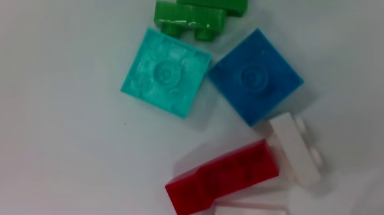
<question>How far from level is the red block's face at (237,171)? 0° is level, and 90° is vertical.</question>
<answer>3°</answer>
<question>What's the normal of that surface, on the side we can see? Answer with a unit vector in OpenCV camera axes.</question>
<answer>(-0.03, 0.04, -1.00)</answer>
